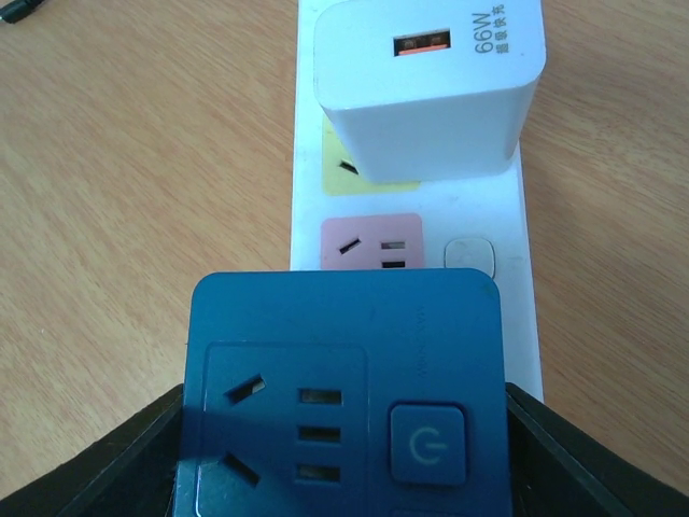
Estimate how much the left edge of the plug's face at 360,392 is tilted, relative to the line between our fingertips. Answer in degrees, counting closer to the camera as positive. -8
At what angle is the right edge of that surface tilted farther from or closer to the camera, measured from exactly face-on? closer by 6°
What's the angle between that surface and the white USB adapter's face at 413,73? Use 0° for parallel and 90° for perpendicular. 6°
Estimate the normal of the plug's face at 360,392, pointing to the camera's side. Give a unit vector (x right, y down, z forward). [-0.14, -0.22, -0.97]
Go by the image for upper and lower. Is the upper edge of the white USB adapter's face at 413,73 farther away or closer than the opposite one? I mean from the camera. farther away
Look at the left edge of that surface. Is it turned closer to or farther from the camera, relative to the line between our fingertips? farther
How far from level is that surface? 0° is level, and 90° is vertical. 3°
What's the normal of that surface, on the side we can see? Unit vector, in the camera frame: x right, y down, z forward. [-0.22, -0.16, -0.96]
